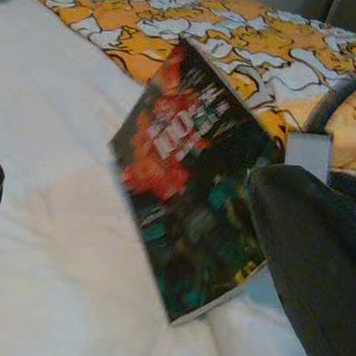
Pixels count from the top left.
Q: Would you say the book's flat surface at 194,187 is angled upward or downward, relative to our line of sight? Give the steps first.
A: Normal (right, down, forward): [-0.76, -0.17, -0.63]
Result: upward
